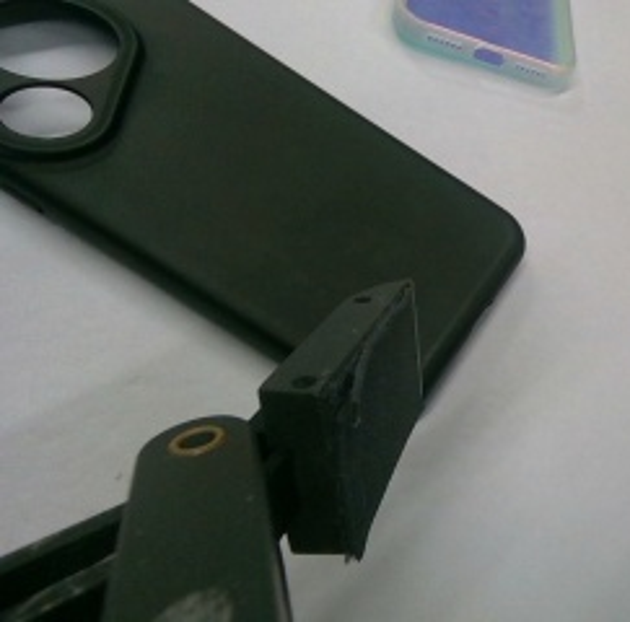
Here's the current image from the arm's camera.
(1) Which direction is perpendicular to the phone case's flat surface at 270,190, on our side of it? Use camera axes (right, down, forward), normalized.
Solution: [0.04, -0.45, -0.89]
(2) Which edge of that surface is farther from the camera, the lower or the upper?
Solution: the upper edge
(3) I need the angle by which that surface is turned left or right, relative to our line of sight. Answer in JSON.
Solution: {"direction": "right", "degrees": 1}
